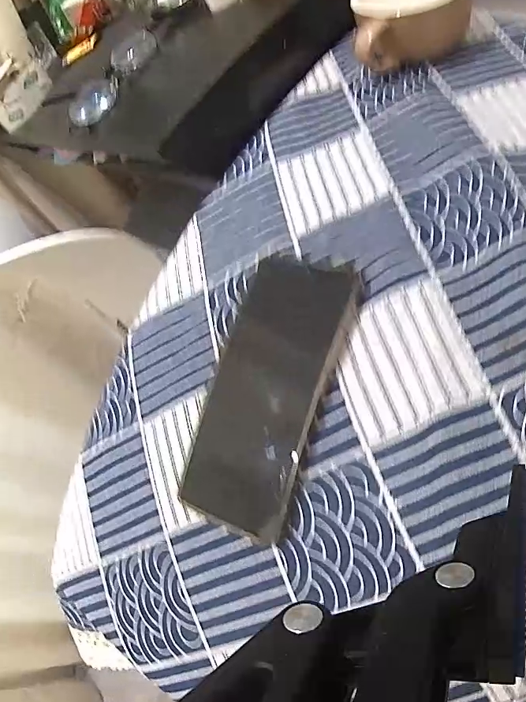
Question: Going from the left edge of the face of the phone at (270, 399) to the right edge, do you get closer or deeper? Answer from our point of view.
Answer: closer

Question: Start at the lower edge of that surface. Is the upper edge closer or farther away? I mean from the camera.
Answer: farther away

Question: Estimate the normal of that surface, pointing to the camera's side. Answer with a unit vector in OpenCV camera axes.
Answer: x=-0.47, y=-0.33, z=-0.82

